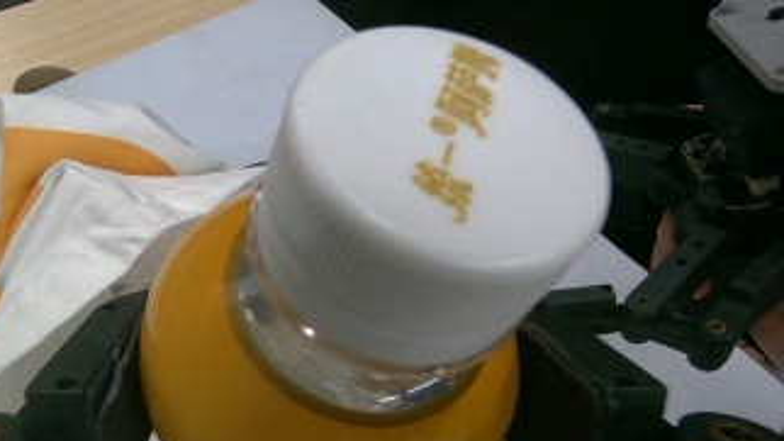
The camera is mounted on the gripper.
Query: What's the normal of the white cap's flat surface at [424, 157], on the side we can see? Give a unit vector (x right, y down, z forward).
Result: [0.33, -0.55, -0.76]
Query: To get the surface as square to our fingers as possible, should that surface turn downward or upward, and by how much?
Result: turn it 44° down
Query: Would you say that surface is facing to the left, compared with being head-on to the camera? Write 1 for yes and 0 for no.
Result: 0
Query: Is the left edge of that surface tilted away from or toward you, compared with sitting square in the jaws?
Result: toward
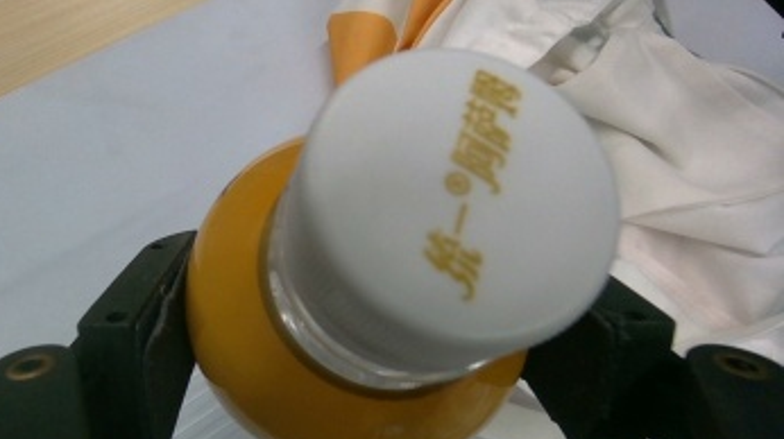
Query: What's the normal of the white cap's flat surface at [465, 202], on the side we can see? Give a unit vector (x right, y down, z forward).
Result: [0.25, -0.30, -0.92]
